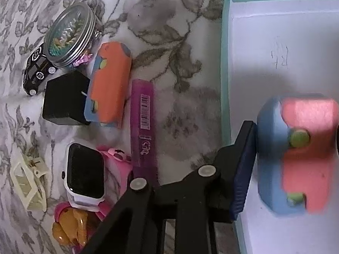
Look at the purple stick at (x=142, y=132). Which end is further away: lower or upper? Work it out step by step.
Ends: upper (x=143, y=79); lower (x=146, y=185)
Axis, lower to upper (right, down, forward): [-0.02, -0.98, 0.21]
Result: upper
